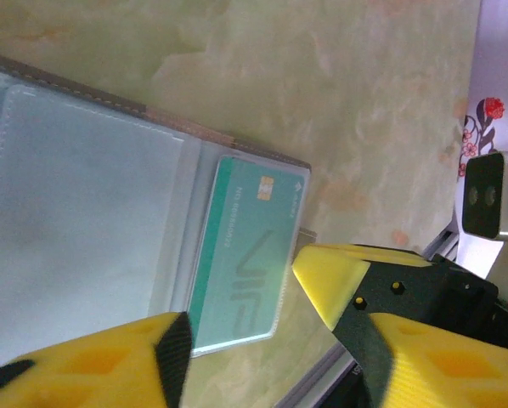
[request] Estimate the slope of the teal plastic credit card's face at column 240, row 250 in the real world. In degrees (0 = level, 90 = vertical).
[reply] 2°.
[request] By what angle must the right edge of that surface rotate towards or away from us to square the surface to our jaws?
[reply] Turn it towards us by 47°.
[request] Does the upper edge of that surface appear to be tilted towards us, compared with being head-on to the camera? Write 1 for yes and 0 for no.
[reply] 1
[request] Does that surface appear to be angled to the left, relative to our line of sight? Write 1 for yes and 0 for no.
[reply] 0
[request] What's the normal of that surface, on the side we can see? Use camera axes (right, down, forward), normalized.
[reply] [0.69, 0.23, -0.69]
